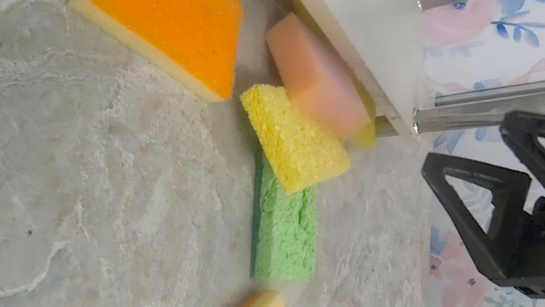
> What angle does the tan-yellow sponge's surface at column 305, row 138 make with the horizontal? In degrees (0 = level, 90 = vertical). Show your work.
Normal (right, down, forward): (0.78, -0.45, -0.43)
Up: (0.84, -0.08, -0.53)
Result: 23 degrees
